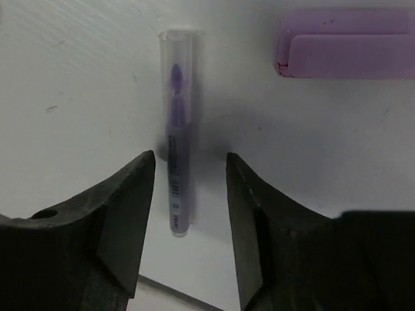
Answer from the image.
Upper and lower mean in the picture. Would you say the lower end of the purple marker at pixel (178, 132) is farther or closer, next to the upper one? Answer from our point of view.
farther
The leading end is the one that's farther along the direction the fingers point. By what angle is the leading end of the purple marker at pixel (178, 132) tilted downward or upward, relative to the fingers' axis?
up by 71°
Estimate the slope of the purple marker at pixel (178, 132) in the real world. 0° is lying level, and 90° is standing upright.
3°
